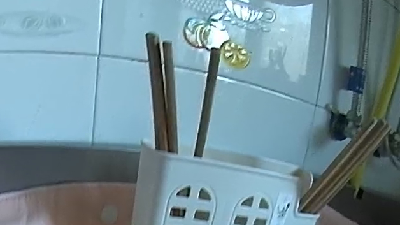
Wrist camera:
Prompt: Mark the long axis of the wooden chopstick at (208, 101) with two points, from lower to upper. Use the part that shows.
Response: (198, 157) and (216, 46)

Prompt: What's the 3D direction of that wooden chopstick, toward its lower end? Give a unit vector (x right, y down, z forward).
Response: (-0.18, 0.90, 0.40)

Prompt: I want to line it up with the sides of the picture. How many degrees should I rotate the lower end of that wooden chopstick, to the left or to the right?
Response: turn it 9° right

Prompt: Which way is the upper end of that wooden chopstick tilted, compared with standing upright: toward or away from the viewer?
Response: toward

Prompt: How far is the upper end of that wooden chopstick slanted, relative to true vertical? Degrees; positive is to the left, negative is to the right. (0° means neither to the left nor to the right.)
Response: 0

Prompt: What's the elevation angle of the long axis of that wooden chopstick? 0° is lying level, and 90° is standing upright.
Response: 71°

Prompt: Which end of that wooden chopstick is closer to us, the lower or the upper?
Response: upper

